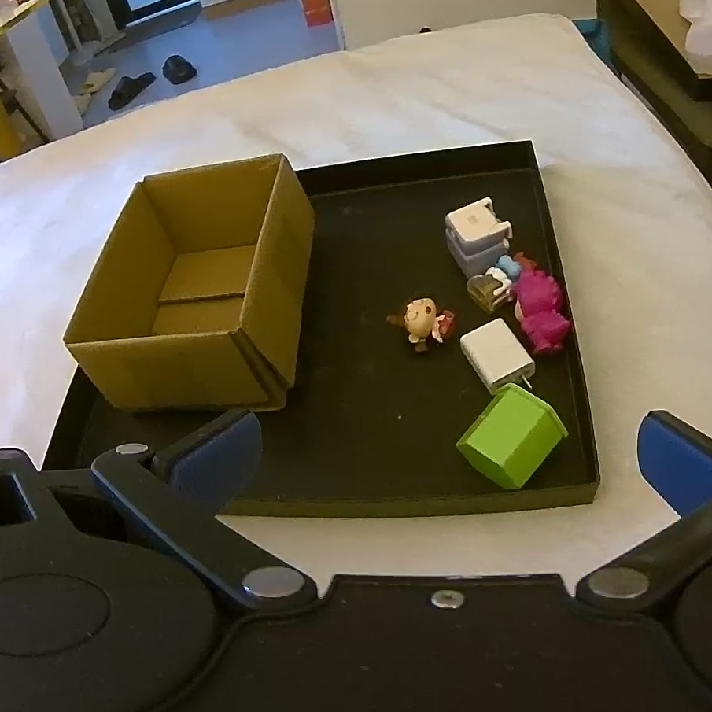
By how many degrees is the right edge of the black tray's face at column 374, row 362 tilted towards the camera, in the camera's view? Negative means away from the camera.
16
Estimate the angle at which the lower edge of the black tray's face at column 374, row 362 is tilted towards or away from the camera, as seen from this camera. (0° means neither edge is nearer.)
Towards by 36°
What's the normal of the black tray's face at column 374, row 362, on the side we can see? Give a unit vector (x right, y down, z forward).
[-0.25, -0.58, -0.78]
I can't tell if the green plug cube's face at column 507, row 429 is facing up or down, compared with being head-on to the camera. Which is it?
Up
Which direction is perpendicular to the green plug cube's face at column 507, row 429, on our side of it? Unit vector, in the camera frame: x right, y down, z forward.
[-0.30, -0.52, -0.80]
